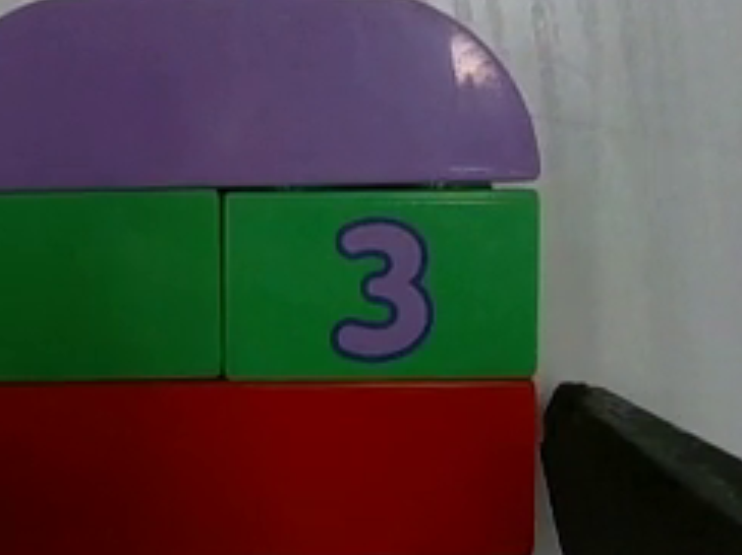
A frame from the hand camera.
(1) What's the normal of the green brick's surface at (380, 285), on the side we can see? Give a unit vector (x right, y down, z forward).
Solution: (0.15, 0.13, -0.98)
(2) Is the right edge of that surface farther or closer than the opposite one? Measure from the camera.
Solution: farther
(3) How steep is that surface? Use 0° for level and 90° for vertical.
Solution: 0°
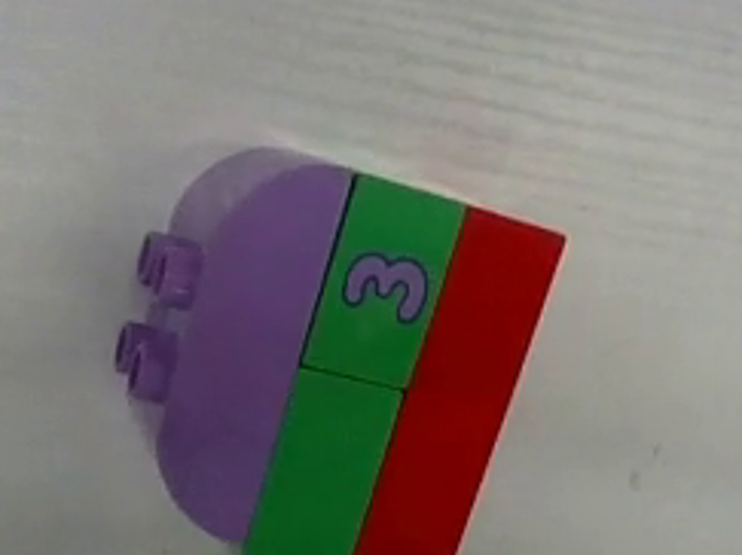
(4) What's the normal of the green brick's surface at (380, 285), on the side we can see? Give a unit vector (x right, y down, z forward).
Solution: (0.36, 0.17, -0.92)
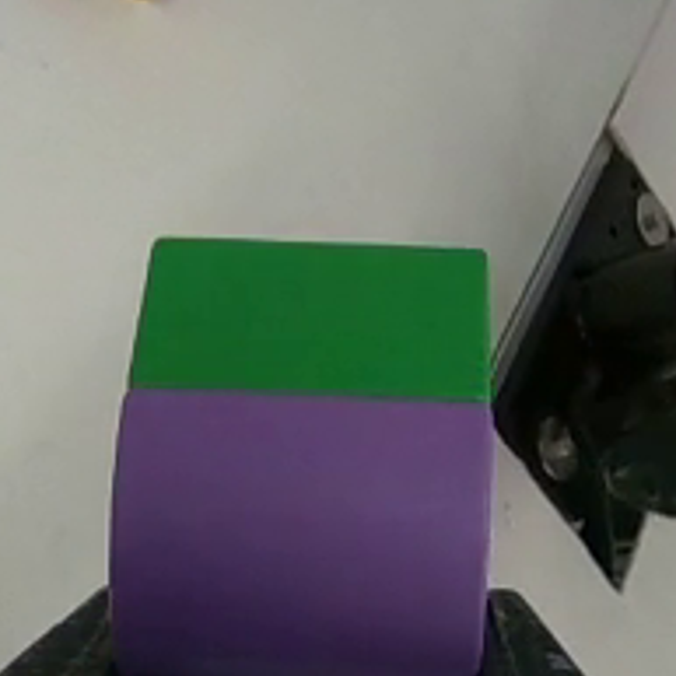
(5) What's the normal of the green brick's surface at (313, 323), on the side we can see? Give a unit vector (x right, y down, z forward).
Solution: (0.00, -0.65, -0.76)
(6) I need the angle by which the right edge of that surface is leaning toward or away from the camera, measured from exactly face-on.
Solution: 1° toward the camera
